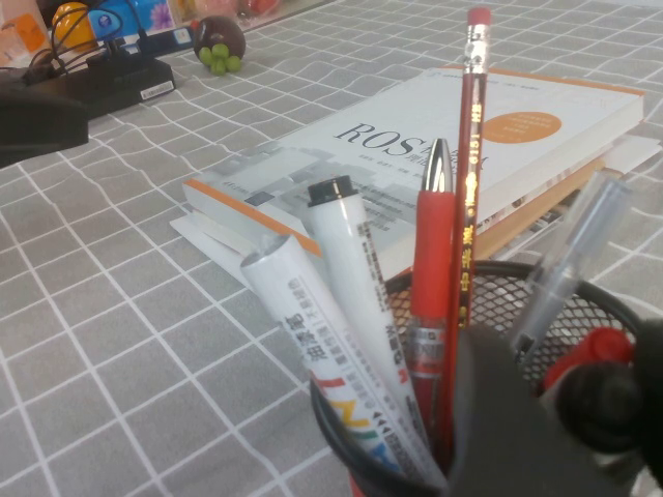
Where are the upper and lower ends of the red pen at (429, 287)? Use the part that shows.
(439, 139) and (420, 440)

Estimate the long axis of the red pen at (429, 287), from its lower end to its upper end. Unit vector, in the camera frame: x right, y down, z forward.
[0.06, -1.00, -0.04]

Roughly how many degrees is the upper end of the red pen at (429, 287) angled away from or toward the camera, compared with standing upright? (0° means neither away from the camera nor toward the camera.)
32° away

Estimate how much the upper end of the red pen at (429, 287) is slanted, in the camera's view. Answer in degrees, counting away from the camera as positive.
-6

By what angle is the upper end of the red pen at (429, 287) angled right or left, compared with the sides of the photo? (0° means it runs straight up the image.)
4° right

